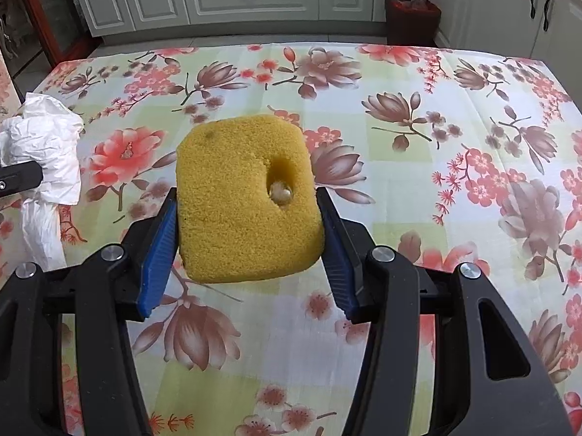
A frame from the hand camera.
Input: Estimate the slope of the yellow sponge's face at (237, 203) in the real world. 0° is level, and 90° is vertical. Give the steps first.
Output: Normal (right, down, forward): (0.04, -0.31, -0.95)
Up: (-0.01, -0.47, -0.88)
Result: 11 degrees
